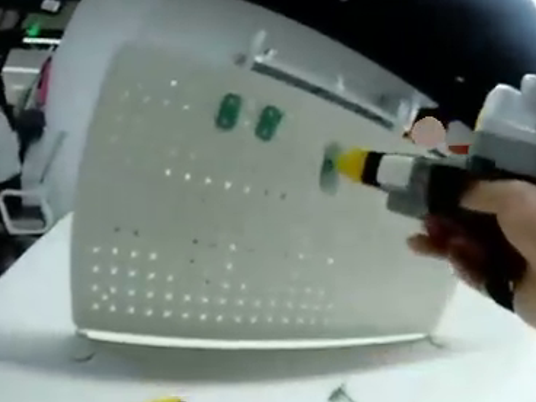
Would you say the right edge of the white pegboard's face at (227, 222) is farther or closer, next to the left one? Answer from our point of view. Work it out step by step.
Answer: Normal (right, down, forward): (0.31, 0.18, -0.93)
Result: farther
